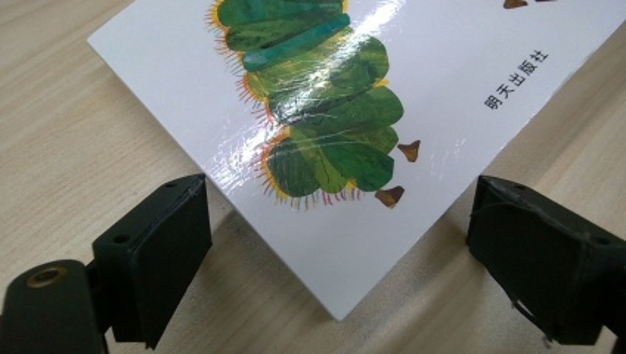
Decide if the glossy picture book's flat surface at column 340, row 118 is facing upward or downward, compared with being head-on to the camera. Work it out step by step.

Normal (right, down, forward): [-0.08, -0.26, -0.96]
Result: Up.

